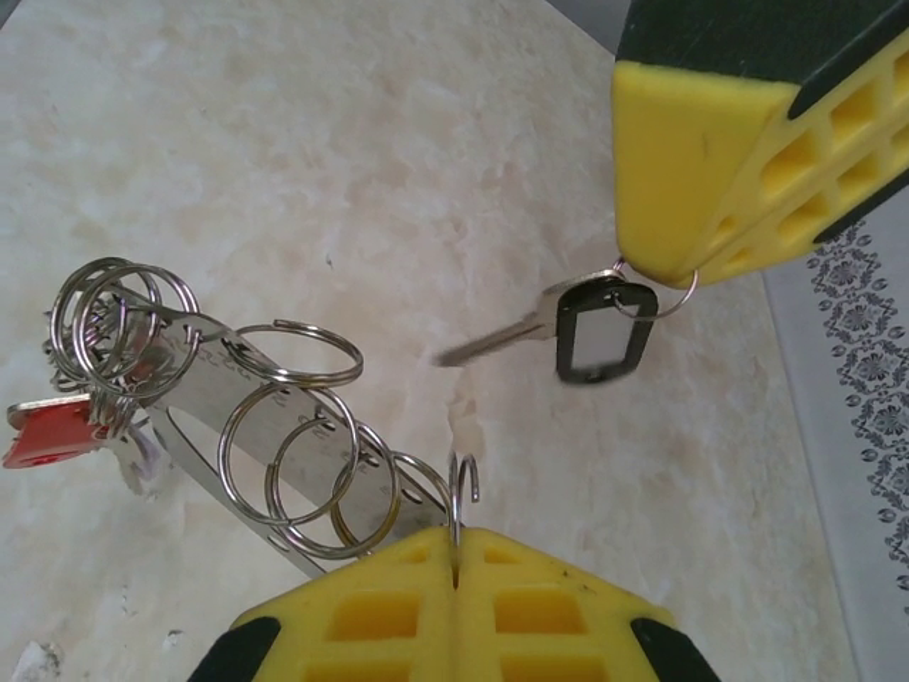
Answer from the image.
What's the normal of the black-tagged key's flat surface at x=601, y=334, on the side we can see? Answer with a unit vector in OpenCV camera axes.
(0.03, 0.72, -0.69)
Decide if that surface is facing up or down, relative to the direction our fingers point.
down
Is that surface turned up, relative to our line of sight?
no
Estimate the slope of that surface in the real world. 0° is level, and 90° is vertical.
74°
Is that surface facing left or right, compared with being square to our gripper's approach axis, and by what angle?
2° right
